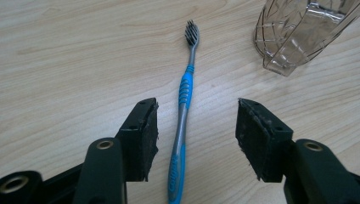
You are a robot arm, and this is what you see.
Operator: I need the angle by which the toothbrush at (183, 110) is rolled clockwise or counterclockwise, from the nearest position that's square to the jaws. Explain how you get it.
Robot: Ends: upper (195, 21); lower (171, 203)
Axis, lower to upper (right, down, forward): x=0.13, y=-0.89, z=0.45
Fingers: x=0.00, y=-0.30, z=0.95
Result: 10 degrees CW
